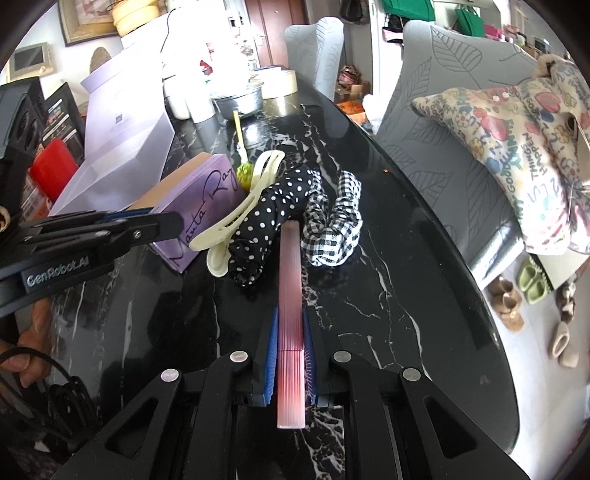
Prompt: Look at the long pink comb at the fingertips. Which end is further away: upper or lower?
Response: upper

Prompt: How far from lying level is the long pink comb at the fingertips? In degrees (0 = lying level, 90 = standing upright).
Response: 5 degrees

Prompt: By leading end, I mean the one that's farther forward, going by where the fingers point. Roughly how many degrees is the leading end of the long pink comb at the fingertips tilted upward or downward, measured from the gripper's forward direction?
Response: up by 35 degrees

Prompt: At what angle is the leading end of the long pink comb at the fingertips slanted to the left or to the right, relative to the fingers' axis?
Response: 0 degrees

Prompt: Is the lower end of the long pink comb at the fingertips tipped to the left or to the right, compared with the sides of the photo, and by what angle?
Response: 0 degrees

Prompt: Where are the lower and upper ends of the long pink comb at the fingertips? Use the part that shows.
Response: (291, 428) and (289, 220)

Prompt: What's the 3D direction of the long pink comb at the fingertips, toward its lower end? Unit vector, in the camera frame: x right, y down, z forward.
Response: [0.02, 0.73, -0.69]

